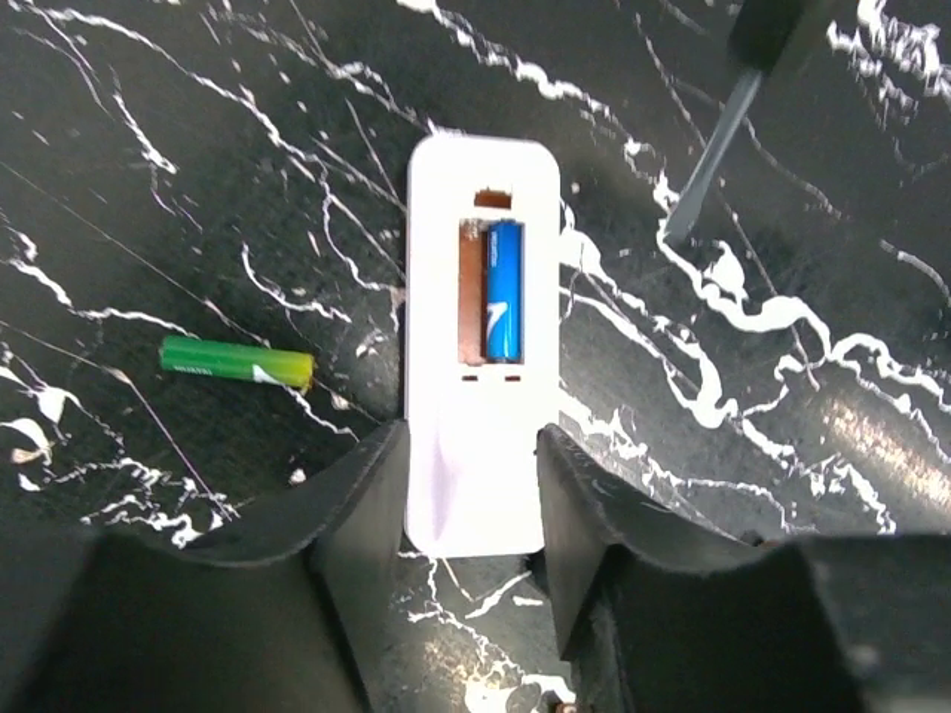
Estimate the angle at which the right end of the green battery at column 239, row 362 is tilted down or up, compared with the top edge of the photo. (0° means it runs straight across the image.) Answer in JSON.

{"direction": "down", "degrees": 7}

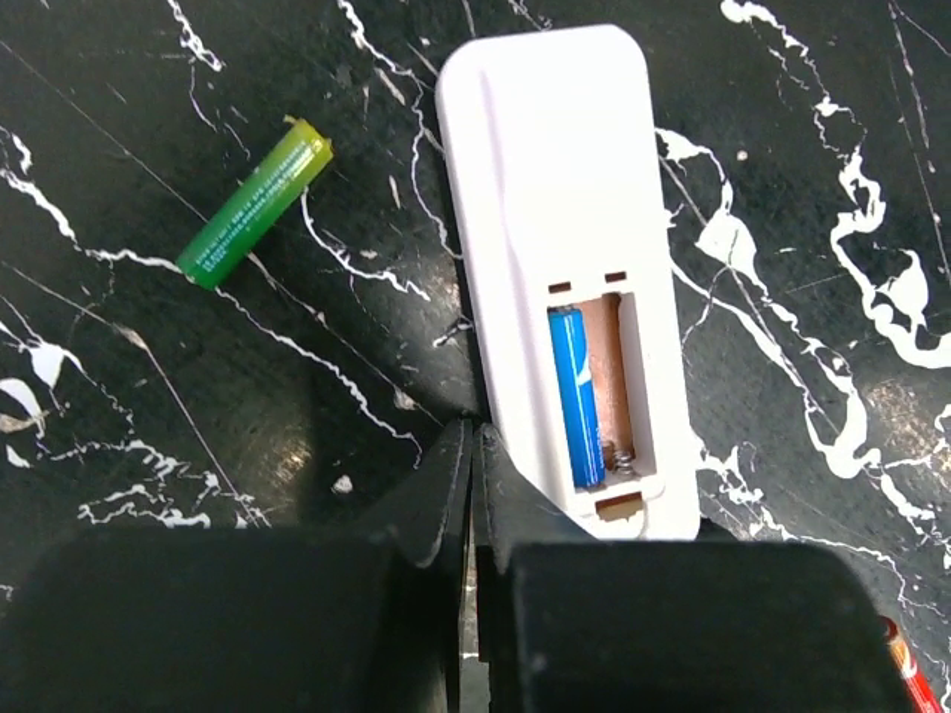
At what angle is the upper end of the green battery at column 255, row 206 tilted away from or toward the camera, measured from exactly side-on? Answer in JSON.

{"direction": "toward", "degrees": 4}

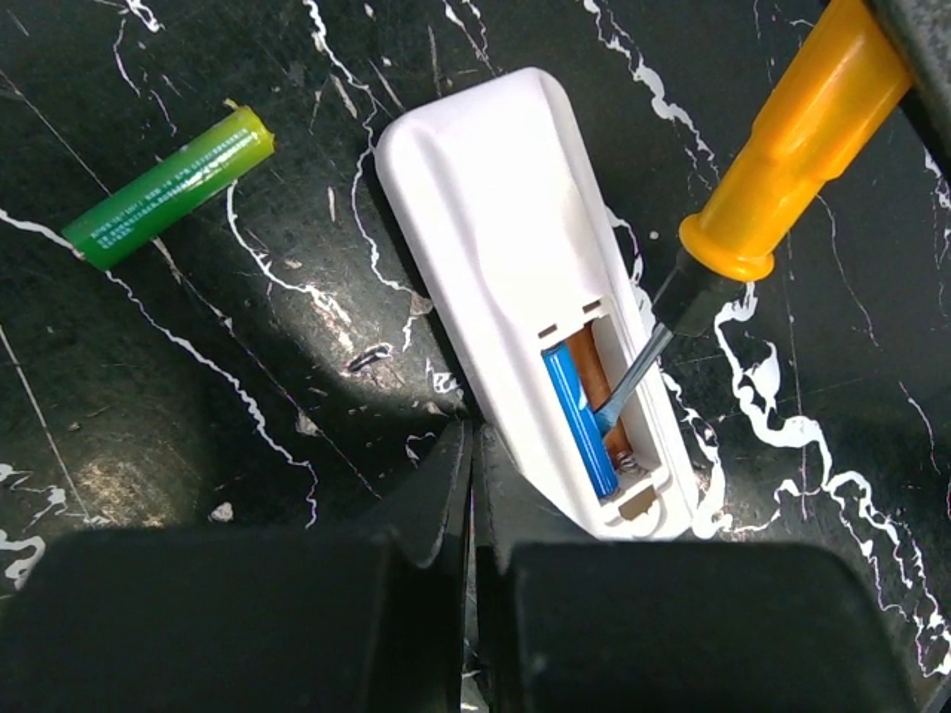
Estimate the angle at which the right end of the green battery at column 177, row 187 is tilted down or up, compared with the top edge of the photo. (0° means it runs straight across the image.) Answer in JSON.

{"direction": "up", "degrees": 34}

